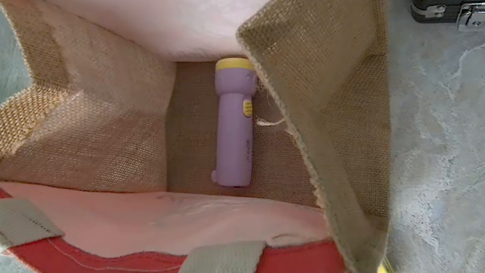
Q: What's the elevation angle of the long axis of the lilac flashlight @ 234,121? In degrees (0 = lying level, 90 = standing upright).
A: 6 degrees
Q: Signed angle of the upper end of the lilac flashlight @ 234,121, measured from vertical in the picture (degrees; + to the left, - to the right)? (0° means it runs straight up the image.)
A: 0
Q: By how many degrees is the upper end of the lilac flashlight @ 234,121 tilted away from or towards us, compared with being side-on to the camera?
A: 5 degrees away
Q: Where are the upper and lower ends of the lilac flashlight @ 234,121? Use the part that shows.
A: 235,57 and 234,186
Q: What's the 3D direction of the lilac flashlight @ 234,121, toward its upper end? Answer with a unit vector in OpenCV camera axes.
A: x=0.01, y=-1.00, z=0.05
